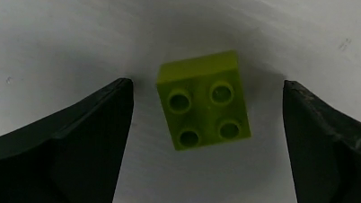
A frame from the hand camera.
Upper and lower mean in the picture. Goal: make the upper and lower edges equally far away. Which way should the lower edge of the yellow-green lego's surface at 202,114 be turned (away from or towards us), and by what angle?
turn it towards us by 29°
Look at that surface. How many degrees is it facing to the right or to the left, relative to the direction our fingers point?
0°
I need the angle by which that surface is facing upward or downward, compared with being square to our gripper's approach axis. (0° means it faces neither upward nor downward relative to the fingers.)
up by 32°
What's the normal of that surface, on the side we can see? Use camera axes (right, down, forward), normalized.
x=-0.11, y=0.45, z=-0.89
